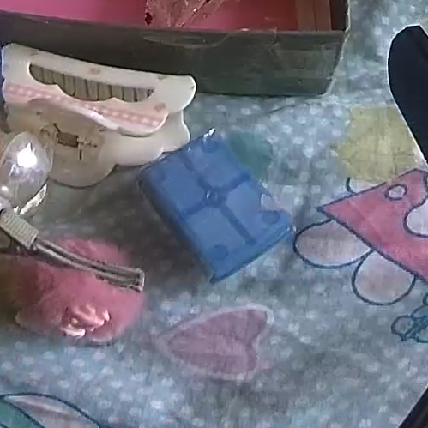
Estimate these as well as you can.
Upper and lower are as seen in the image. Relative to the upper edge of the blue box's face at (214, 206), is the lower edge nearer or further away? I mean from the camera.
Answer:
Nearer
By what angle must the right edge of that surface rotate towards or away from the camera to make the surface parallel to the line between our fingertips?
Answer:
0°
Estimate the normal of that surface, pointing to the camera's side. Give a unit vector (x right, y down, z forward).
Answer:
x=0.03, y=-0.29, z=-0.96
